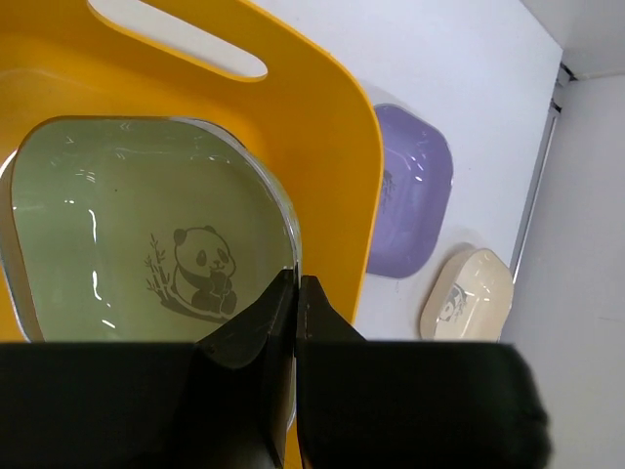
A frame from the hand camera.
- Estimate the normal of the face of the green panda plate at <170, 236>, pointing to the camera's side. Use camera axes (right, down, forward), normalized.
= (-0.29, 0.08, -0.95)
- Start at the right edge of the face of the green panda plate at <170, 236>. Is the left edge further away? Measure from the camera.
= Yes.
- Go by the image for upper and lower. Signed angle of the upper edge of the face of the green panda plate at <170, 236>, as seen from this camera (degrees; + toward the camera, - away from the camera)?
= 6
